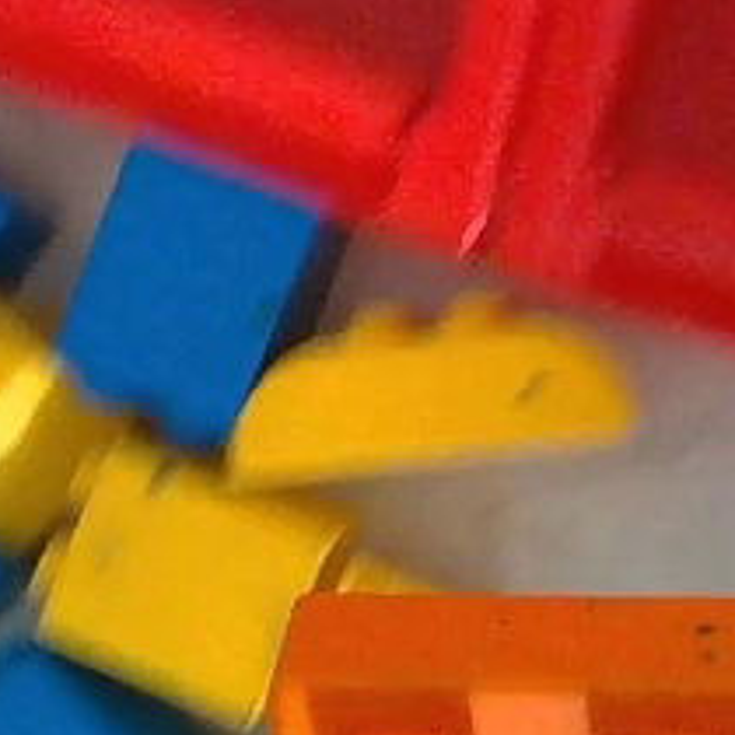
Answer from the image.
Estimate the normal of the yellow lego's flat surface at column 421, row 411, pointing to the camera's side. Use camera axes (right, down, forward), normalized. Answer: (-0.18, 0.04, -0.98)
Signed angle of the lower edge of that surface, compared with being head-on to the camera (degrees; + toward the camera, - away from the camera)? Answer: -4
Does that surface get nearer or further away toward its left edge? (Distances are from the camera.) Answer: Further away
